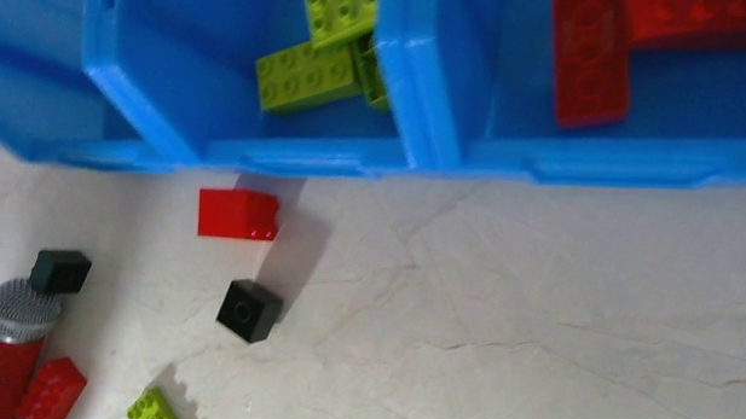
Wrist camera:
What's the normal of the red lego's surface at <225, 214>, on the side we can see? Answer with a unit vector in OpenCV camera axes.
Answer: x=-0.39, y=-0.11, z=-0.92
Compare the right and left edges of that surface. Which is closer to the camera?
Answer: right
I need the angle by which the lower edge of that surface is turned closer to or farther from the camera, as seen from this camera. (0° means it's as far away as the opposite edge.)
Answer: 6° closer
